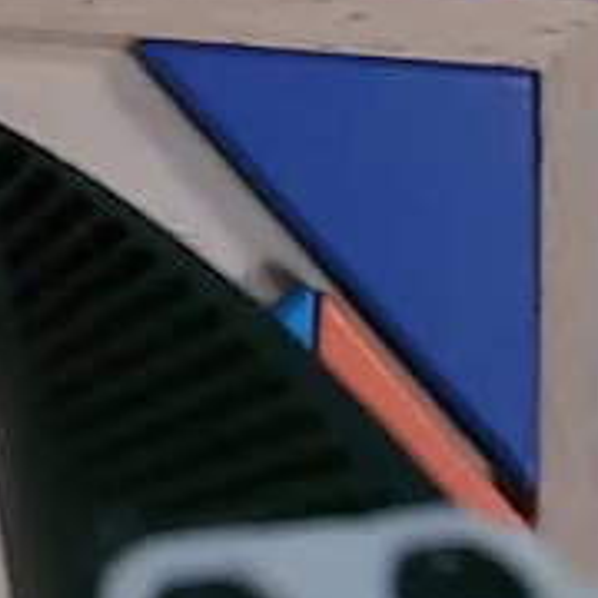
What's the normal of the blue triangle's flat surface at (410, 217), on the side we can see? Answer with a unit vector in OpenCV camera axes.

(0.12, -0.03, -0.99)

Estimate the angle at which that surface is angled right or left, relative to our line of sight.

Right by 11 deg.

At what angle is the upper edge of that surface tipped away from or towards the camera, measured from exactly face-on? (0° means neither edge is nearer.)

Away from the camera by 5 deg.

